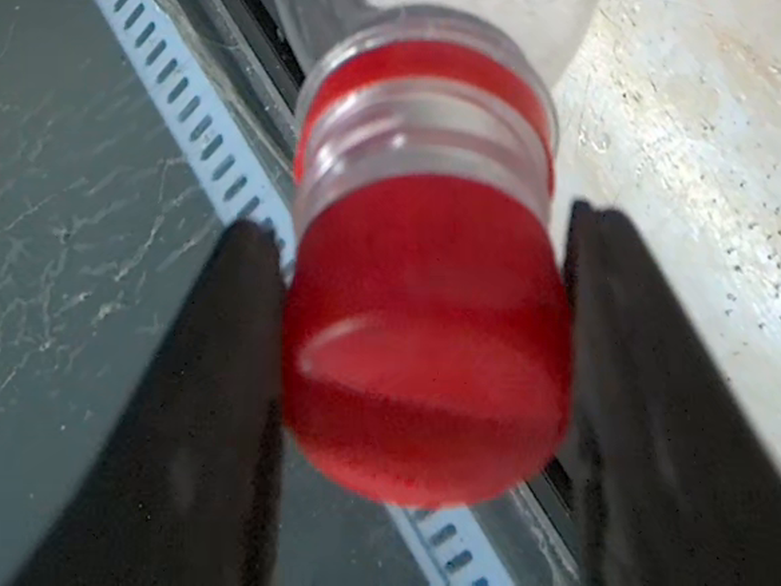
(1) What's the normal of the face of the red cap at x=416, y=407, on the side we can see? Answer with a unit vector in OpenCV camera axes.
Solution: (-0.01, 0.76, -0.65)
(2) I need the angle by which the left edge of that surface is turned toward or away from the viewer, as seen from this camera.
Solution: 1° toward the viewer
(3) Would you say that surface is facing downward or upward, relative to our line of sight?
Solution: downward
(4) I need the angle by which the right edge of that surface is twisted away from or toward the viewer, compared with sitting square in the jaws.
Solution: 1° away from the viewer
